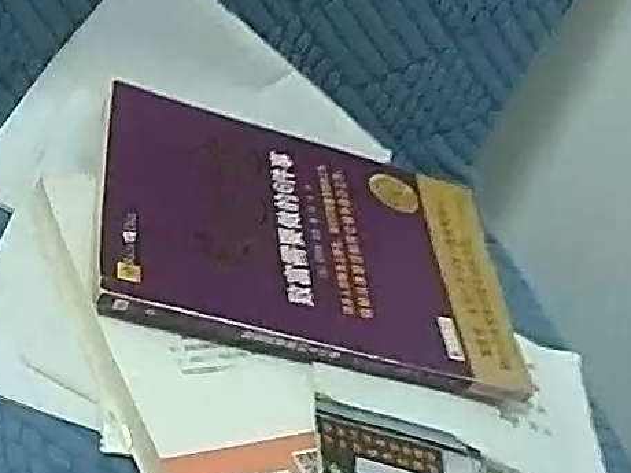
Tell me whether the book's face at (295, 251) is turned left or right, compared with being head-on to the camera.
right
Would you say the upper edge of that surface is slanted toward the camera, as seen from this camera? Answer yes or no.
no
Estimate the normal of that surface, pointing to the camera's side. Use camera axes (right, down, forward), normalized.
(0.41, -0.69, -0.60)
